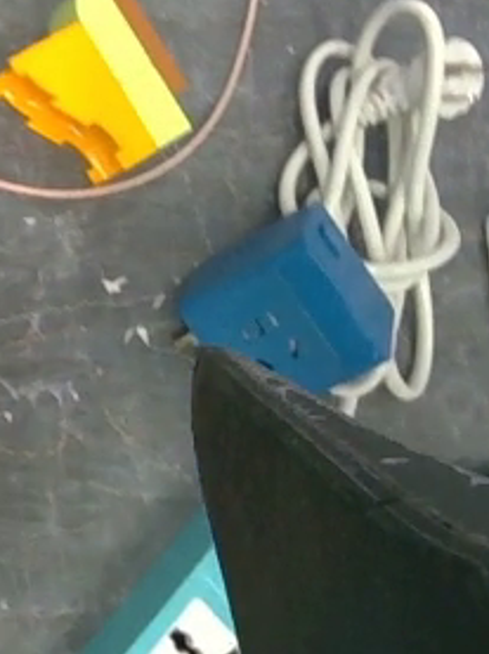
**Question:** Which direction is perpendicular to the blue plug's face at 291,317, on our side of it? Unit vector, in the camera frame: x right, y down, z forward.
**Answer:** [-0.22, 0.35, -0.91]

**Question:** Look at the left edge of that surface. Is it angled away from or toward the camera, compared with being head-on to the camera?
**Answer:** Away

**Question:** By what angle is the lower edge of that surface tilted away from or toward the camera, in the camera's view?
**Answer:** 20° away

